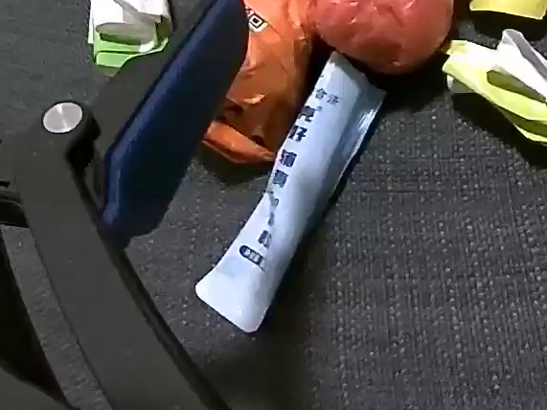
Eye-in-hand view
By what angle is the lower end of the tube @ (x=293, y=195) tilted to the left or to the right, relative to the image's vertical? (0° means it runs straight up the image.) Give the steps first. Ends: lower (x=228, y=322); upper (x=361, y=65)
Result: Left by 27°.
